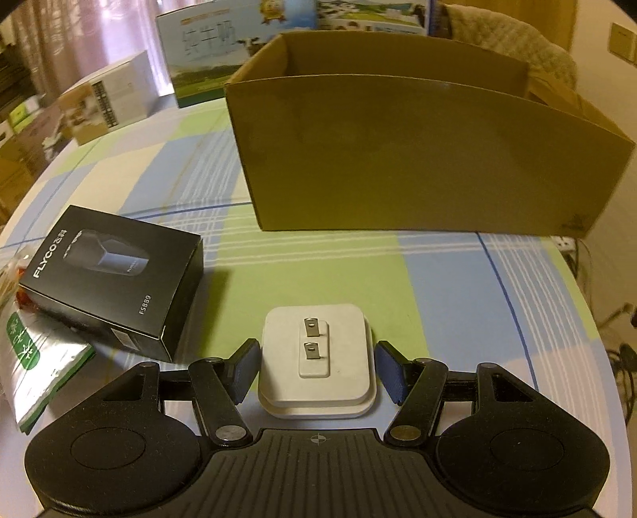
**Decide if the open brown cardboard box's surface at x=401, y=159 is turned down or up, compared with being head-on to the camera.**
down

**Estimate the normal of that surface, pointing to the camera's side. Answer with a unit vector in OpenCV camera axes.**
x=-0.04, y=0.79, z=-0.62

